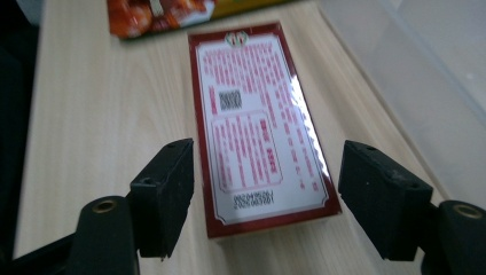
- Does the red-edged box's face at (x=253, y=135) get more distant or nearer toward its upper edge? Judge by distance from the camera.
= more distant
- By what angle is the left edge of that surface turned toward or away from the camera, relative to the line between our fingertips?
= away by 2 degrees
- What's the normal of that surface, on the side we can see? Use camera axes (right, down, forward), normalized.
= [-0.03, -0.43, -0.90]
